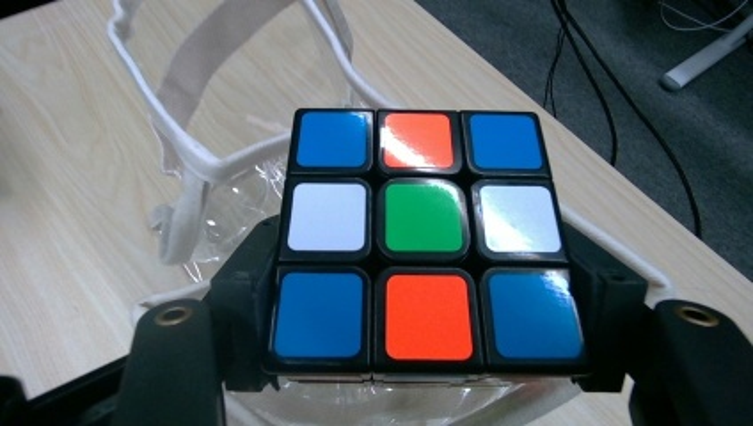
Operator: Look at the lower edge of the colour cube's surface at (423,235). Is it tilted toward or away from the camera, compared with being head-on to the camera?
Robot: toward
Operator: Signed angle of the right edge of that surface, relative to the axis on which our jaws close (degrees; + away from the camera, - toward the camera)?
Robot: 0
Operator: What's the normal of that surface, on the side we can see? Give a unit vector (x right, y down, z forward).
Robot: x=0.01, y=-0.47, z=-0.88
